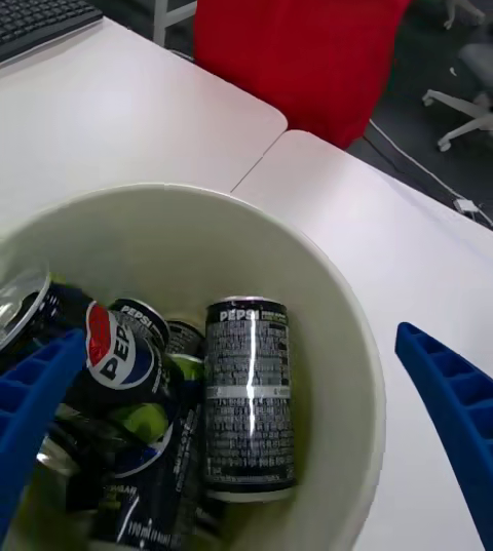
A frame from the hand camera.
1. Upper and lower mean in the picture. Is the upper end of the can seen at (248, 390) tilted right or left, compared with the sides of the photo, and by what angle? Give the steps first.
Ends: upper (243, 296); lower (253, 501)
Result: 3 degrees left
